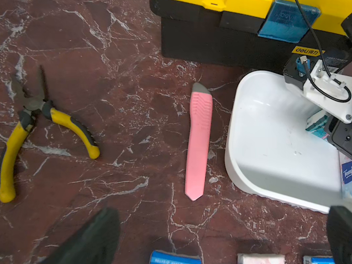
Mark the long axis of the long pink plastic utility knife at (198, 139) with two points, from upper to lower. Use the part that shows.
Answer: (203, 83) and (194, 200)
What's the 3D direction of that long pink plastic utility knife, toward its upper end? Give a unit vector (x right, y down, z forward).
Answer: x=0.11, y=-0.95, z=0.29
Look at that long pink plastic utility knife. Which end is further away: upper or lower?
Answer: Upper
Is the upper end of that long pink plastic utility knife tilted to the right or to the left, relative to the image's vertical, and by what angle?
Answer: 4 degrees right
